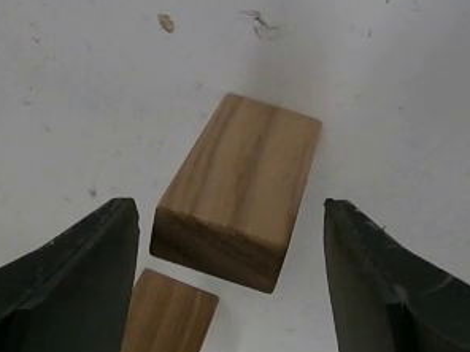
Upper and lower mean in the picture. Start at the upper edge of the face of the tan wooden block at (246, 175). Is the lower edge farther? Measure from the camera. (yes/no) no
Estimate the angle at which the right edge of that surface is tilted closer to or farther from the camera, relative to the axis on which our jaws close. 13 degrees farther from the camera
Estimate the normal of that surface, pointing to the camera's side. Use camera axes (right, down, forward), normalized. [0.20, -0.79, -0.58]
